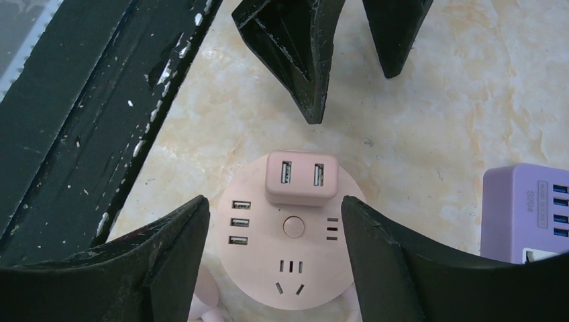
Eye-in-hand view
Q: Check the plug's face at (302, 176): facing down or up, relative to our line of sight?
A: up
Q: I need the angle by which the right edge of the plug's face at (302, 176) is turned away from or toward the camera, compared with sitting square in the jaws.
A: 2° away
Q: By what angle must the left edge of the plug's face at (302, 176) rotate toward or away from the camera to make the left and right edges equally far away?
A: turn it 6° away from the camera
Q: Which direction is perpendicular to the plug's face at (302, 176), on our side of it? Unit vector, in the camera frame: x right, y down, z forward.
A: x=0.04, y=-0.24, z=-0.97
